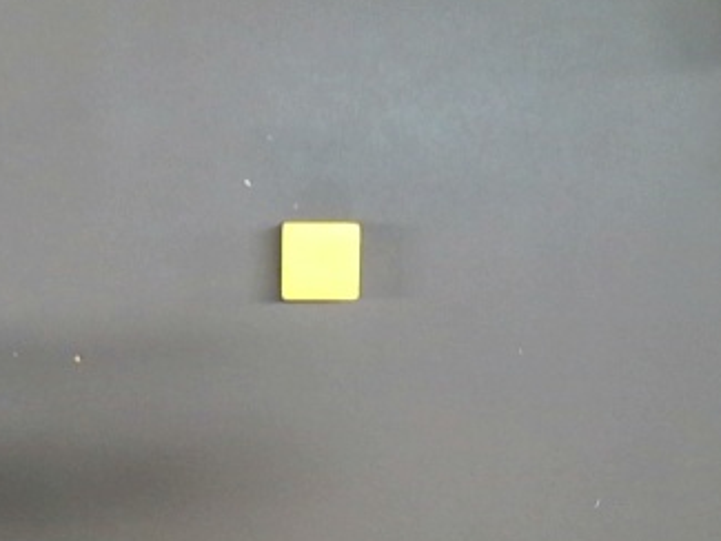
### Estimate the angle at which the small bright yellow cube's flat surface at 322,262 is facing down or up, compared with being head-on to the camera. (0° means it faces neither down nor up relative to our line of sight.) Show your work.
Normal (right, down, forward): x=0.00, y=0.17, z=-0.98
Result: down by 9 degrees

